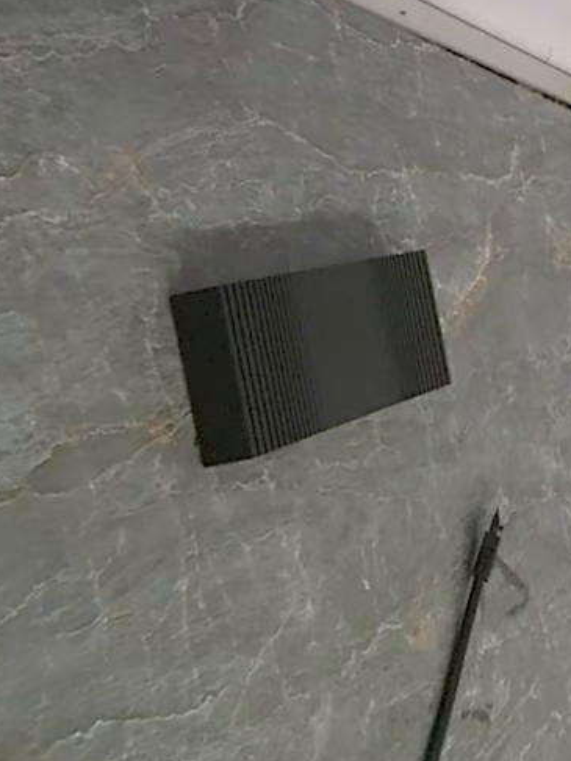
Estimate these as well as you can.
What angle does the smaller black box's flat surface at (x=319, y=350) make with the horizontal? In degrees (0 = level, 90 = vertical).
1 deg

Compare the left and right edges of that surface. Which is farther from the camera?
the right edge

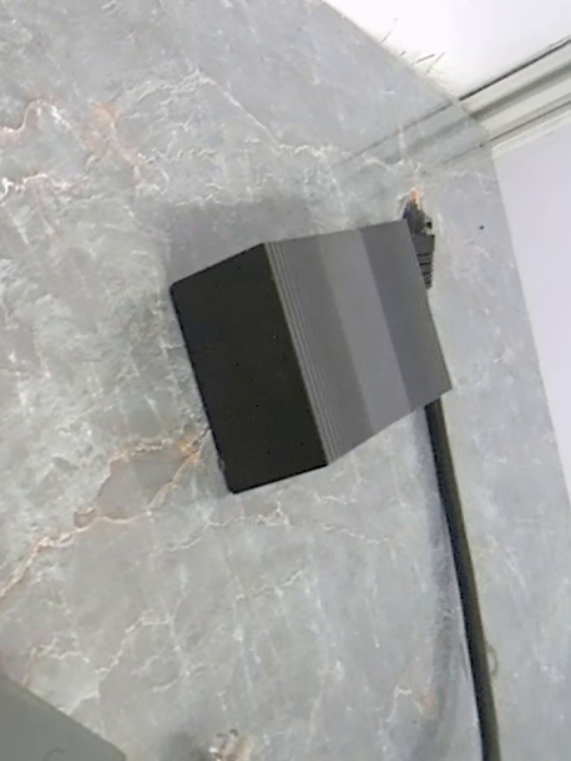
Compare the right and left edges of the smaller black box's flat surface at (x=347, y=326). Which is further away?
the right edge

